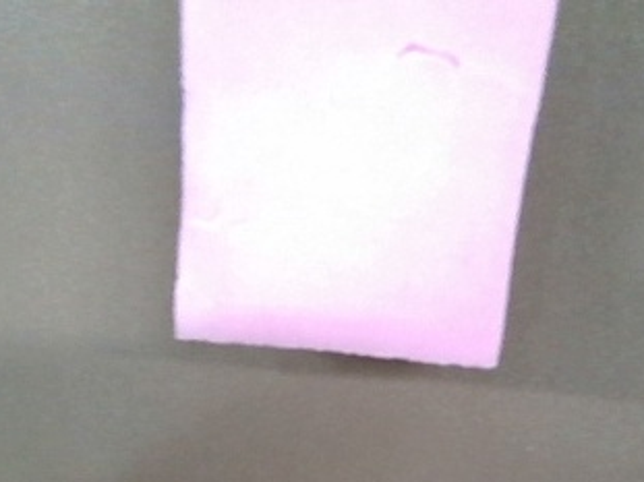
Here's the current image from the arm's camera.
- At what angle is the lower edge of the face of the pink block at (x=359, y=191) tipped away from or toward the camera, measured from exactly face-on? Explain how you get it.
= Normal (right, down, forward): x=-0.09, y=0.06, z=-0.99
Result: 0 deg
